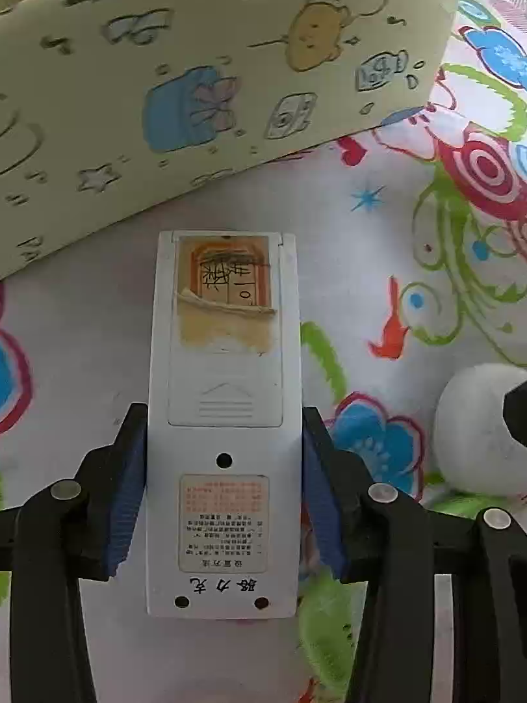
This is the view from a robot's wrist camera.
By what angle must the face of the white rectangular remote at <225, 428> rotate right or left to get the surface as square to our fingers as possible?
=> turn it 1 degree right
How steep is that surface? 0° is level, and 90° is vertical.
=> 3 degrees
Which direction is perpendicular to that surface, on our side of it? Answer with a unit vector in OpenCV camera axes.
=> [0.11, -0.20, -0.97]
